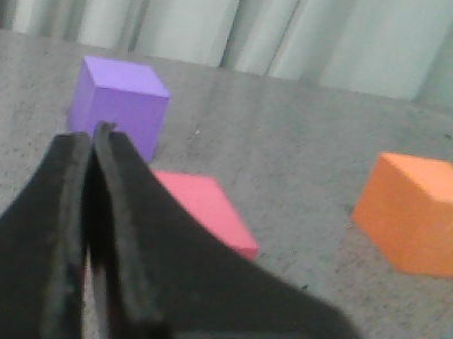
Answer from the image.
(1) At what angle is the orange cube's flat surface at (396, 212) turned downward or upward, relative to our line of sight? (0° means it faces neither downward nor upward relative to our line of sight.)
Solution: 4 deg upward
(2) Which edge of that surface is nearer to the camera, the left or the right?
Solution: the right edge
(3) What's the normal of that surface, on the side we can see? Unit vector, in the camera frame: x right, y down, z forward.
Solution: x=-0.88, y=-0.09, z=-0.46
